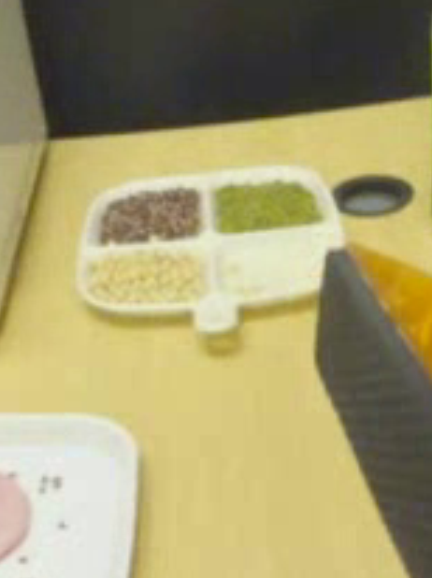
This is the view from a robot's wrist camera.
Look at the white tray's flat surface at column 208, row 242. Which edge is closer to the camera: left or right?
The right edge.
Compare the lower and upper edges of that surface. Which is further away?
The upper edge.
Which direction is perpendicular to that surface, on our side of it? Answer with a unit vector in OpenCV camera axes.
[-0.11, -0.76, -0.64]
